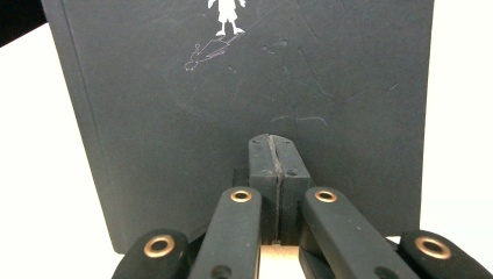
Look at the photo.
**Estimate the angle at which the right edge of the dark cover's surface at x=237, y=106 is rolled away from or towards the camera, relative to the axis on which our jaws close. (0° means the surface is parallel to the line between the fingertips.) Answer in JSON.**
{"direction": "towards", "degrees": 3}

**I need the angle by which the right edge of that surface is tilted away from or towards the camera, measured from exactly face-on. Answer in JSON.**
{"direction": "towards", "degrees": 5}

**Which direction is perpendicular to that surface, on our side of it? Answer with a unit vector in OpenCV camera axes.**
(-0.05, 0.22, -0.97)

